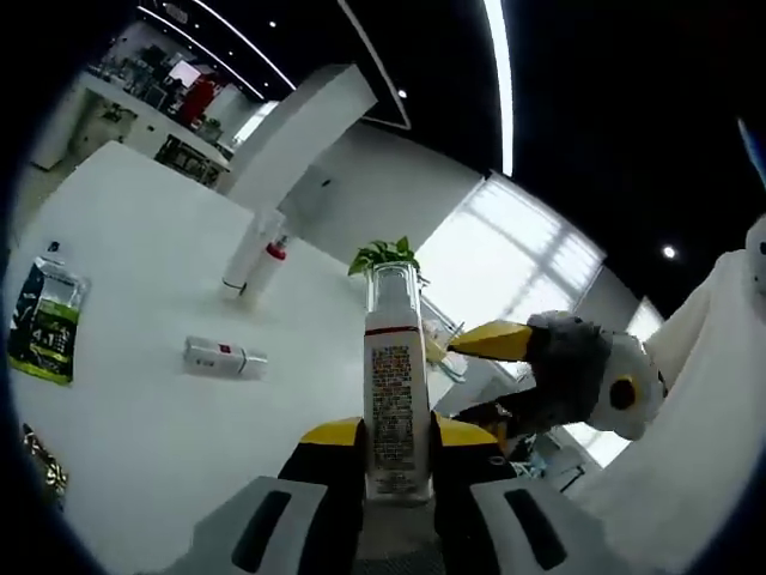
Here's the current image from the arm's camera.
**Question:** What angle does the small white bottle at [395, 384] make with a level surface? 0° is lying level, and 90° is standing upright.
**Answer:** 36°.

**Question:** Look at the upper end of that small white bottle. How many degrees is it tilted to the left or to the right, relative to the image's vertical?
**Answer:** 1° right.

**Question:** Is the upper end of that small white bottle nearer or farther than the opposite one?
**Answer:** Farther.

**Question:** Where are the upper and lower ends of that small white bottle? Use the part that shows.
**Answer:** [397, 262] and [393, 504]

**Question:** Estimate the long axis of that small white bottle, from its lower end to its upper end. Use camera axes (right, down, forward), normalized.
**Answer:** x=0.04, y=-0.81, z=0.58

